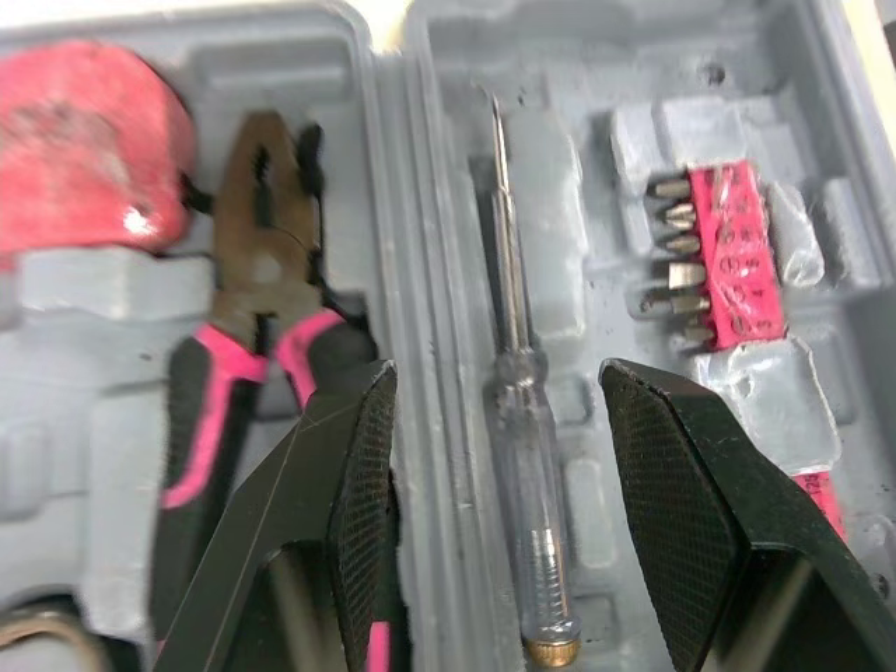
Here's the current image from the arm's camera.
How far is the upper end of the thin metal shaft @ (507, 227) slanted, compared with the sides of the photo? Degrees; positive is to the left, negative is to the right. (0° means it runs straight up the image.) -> 5
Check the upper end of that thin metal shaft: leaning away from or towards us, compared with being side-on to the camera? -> Away from us.
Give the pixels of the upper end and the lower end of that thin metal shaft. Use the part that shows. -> (495, 95) and (518, 350)
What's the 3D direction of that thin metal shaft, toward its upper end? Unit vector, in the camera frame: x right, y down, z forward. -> x=-0.06, y=-0.97, z=0.22
